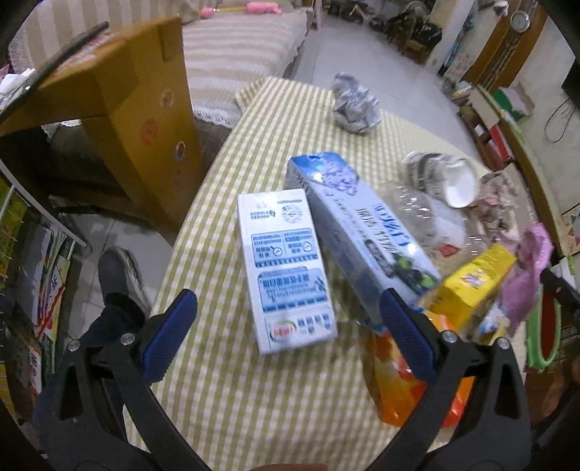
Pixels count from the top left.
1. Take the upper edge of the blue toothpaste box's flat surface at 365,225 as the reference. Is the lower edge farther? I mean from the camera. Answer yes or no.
no
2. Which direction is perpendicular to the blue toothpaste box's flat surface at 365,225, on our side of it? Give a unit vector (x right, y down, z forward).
[0.07, -0.58, -0.81]
